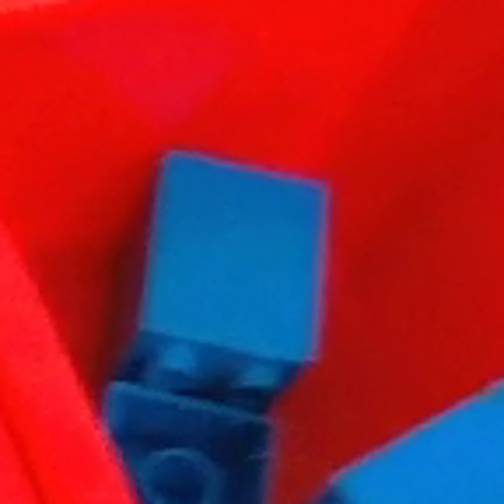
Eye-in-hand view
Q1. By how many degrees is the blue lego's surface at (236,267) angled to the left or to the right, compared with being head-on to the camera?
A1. 23° right.

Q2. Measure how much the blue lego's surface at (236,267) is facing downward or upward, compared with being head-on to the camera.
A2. 32° up.

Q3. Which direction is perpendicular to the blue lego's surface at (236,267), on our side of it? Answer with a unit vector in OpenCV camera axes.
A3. (0.35, -0.50, -0.79)

